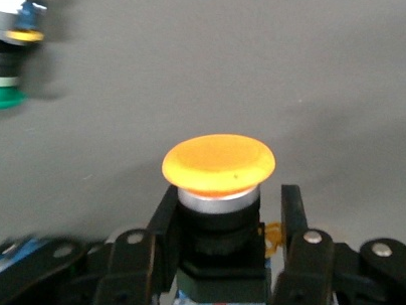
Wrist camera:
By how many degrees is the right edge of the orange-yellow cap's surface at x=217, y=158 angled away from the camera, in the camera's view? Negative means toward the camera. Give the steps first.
Normal (right, down, forward): [-0.07, -0.89, -0.45]
Result: -6

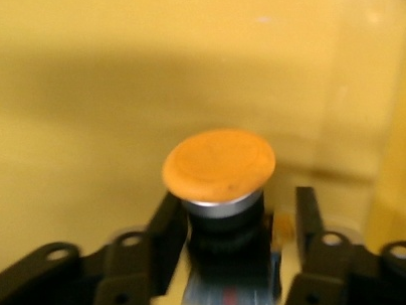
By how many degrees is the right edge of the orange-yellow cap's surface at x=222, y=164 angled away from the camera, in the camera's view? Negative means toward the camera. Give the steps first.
Normal (right, down, forward): [-0.11, -0.75, -0.65]
Result: -7

